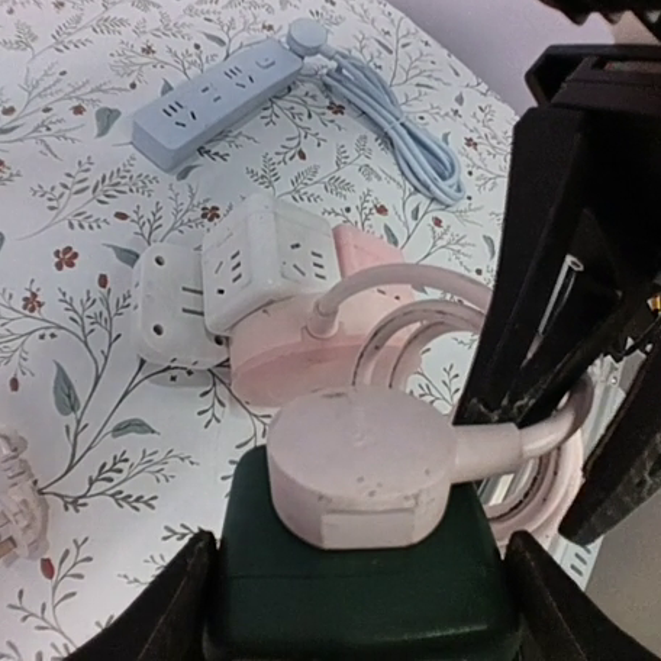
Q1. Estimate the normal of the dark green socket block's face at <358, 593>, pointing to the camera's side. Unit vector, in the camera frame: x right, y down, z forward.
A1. x=0.00, y=-0.80, z=-0.60

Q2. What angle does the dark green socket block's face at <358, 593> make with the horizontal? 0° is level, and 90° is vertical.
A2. 36 degrees

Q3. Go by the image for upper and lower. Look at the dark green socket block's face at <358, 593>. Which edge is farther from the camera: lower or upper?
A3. the upper edge

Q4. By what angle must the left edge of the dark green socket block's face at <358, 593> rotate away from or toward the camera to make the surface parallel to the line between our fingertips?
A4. turn it 2 degrees away from the camera

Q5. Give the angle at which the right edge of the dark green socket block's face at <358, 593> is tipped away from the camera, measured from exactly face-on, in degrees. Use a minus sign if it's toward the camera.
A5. 2

